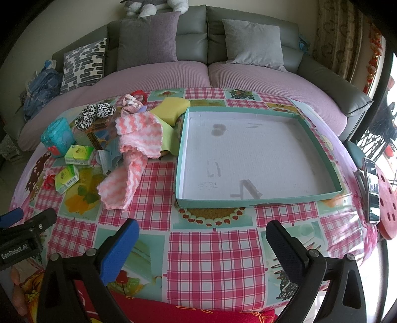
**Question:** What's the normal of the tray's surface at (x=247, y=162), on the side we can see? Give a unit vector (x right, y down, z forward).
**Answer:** x=-0.04, y=-0.64, z=-0.77

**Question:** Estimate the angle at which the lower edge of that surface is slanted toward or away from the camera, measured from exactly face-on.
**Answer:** toward by 41°

